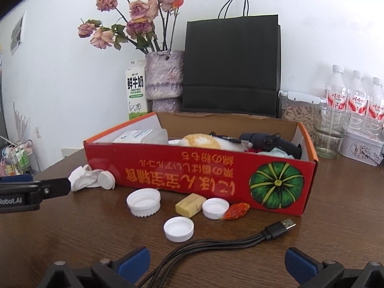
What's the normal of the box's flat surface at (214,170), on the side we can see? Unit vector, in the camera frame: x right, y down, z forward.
[-0.38, 0.34, -0.86]
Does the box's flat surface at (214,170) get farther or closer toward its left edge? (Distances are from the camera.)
farther
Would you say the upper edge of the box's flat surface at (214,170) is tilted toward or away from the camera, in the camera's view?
toward
